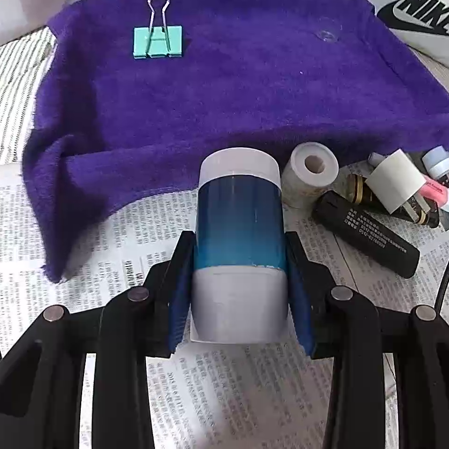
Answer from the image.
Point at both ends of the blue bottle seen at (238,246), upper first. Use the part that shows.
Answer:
(231,147) and (246,344)
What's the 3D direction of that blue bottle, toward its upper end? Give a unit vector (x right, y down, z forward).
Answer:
(-0.05, -0.95, 0.32)
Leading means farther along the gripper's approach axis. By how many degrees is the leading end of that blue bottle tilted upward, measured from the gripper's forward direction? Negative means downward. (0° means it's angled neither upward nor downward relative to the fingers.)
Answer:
45
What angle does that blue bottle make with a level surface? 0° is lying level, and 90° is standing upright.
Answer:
1 deg
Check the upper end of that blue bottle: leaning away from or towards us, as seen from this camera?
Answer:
Away from us
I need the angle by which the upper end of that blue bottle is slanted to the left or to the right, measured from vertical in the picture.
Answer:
To the left by 4 deg
